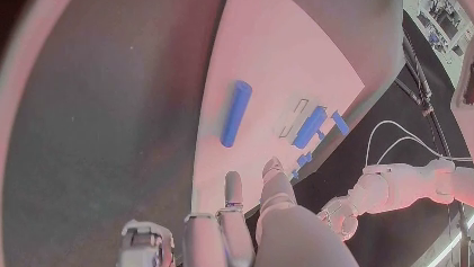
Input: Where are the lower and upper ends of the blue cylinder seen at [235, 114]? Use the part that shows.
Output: [226, 146] and [245, 82]
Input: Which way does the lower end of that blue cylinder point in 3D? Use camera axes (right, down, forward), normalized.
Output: x=-0.30, y=0.76, z=0.57
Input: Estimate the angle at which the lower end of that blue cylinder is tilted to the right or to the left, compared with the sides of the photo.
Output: Left by 17 degrees.
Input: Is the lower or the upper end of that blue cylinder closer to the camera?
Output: Upper.
